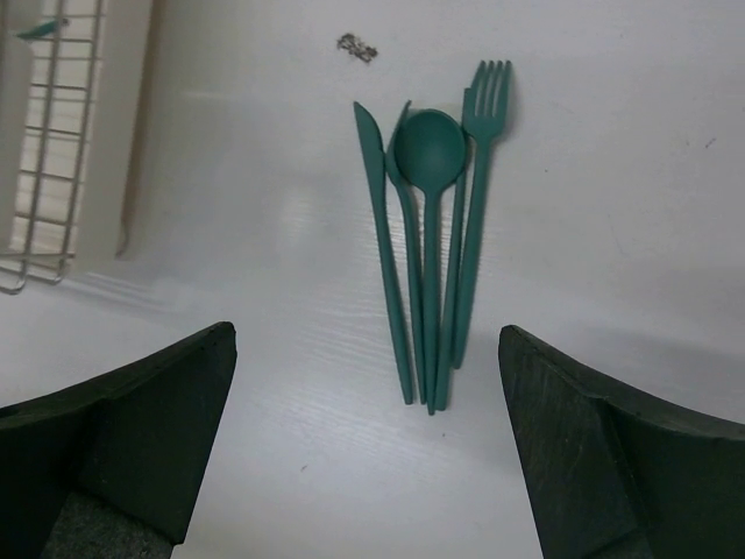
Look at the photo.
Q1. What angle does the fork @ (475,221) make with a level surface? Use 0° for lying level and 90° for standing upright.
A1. 3°

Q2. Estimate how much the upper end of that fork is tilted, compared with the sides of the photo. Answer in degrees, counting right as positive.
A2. 7

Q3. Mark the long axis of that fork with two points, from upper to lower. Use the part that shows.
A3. (493,60) and (457,368)

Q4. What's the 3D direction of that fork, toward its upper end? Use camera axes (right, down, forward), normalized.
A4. x=0.09, y=-0.99, z=-0.11

